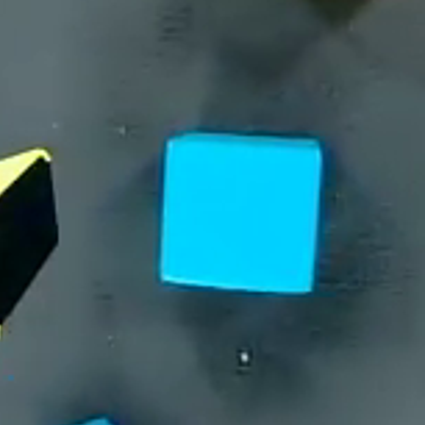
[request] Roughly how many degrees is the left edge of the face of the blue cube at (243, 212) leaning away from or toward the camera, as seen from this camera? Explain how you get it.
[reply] Normal (right, down, forward): x=-0.14, y=0.18, z=-0.97
Result: Away from the camera by 5°.
